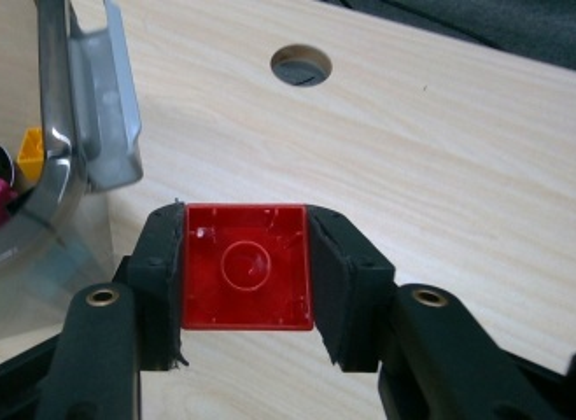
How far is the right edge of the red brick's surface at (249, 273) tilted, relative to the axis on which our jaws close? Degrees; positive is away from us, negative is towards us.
-5
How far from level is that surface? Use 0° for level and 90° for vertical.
6 deg.
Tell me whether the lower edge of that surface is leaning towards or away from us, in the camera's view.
Towards.
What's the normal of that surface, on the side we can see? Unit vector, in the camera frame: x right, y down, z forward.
x=0.10, y=-0.37, z=-0.92
